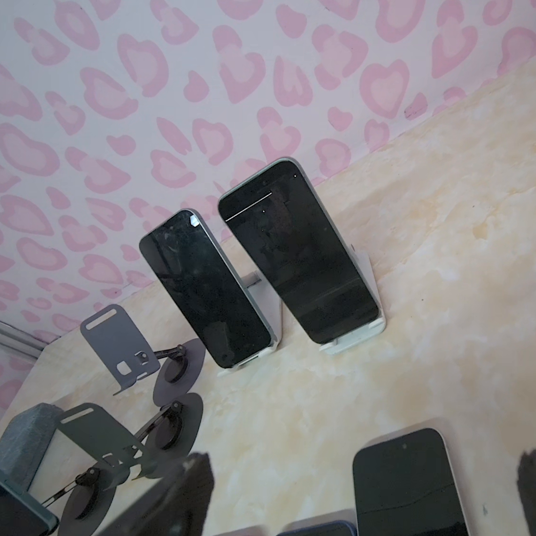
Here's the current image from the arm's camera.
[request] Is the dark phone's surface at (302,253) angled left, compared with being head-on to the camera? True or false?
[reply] true
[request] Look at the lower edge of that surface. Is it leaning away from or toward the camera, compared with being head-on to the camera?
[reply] away
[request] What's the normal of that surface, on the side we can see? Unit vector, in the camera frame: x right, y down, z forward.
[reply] x=-0.22, y=0.44, z=-0.87
